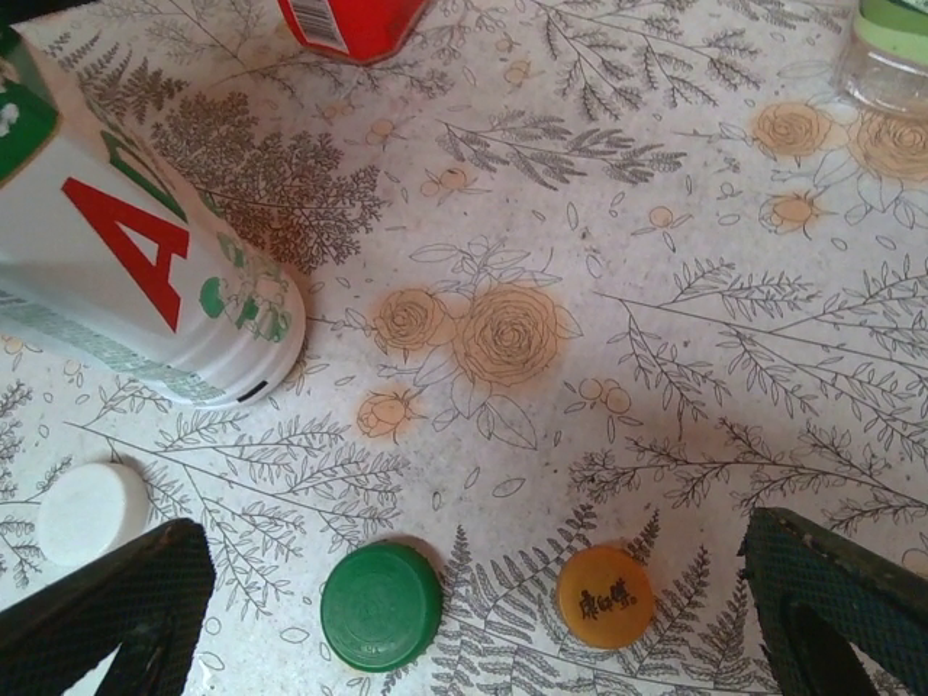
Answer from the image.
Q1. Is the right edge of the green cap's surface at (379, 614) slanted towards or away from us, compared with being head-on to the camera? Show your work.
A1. Normal (right, down, forward): (-0.17, -0.33, -0.93)
Result: towards us

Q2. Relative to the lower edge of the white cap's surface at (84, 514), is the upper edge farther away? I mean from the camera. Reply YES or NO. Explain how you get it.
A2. Normal (right, down, forward): (-0.14, -0.33, -0.93)
Result: YES

